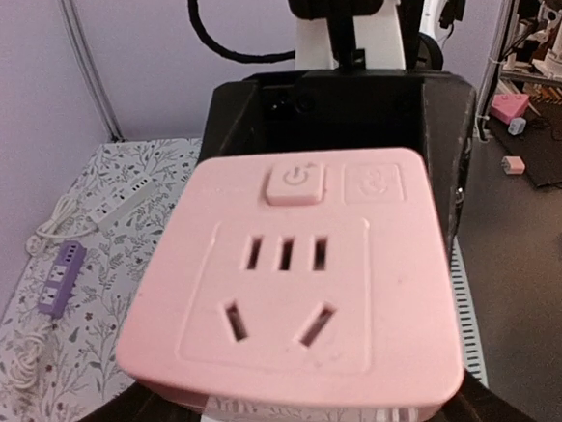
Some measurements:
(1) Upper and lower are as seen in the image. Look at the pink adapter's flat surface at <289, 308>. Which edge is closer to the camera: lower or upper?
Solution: lower
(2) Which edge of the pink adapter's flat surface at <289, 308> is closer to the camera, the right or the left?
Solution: right
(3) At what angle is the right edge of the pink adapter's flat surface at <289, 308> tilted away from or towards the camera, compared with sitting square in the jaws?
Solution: 7° towards
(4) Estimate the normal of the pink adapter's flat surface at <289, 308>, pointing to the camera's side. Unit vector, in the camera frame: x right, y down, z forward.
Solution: [-0.18, -0.68, -0.72]
